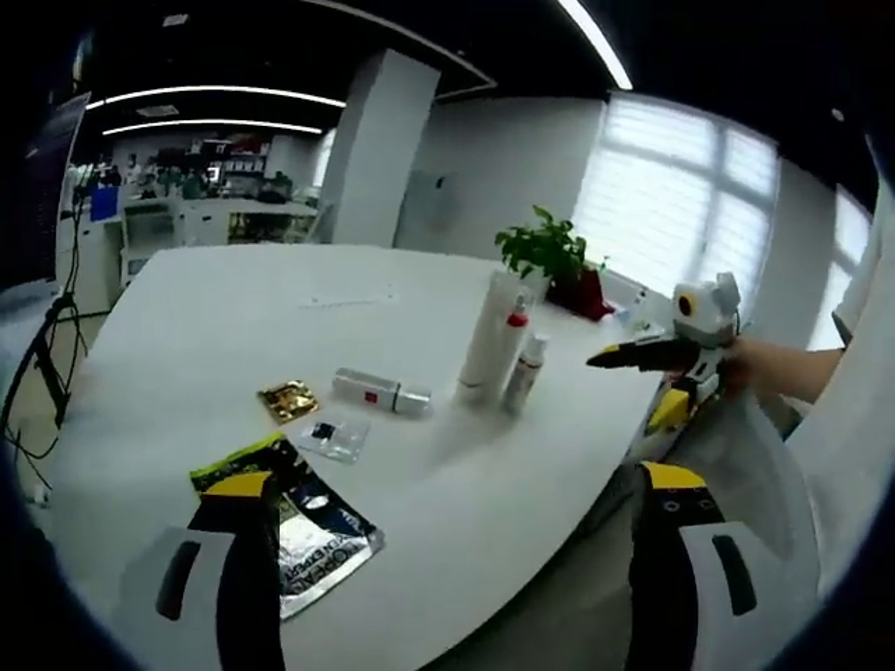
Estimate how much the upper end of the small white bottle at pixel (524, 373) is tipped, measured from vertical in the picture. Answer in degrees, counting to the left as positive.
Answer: -23
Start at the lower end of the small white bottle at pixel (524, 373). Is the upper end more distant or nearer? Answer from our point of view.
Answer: nearer
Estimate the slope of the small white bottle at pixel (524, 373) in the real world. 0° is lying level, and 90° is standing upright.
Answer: 88 degrees
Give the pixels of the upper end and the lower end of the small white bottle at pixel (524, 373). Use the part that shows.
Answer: (540, 334) and (508, 412)
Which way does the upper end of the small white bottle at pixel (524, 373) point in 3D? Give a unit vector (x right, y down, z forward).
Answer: [0.25, -0.89, -0.37]
